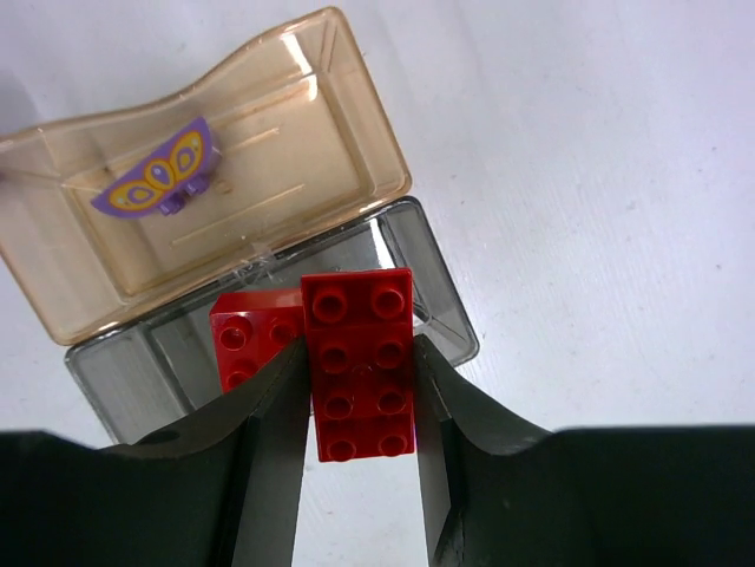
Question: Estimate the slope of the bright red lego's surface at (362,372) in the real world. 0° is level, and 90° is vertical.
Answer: 10°

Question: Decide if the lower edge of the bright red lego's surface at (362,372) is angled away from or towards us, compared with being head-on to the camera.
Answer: Away from us

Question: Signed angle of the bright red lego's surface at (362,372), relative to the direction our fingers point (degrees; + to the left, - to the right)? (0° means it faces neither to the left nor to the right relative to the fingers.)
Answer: -3

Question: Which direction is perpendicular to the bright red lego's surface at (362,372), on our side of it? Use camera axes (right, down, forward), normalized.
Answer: (0.03, 0.24, -0.97)

